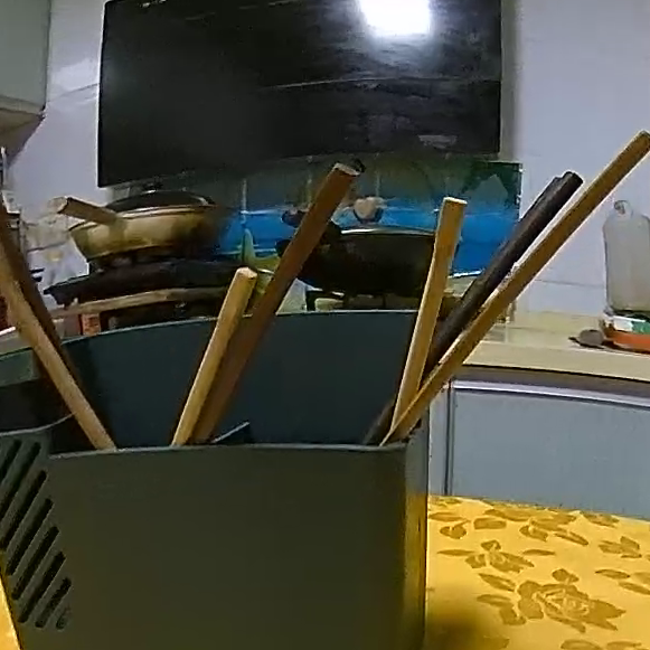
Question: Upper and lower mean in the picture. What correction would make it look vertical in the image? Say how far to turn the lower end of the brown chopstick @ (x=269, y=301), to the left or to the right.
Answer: turn it 29 degrees to the right

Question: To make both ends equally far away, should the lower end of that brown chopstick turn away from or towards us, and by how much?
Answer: turn it 30 degrees towards us

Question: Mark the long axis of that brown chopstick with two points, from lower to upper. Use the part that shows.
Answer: (x=198, y=442) and (x=350, y=167)

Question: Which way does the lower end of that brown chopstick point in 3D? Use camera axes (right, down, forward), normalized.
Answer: x=-0.44, y=0.76, z=0.48

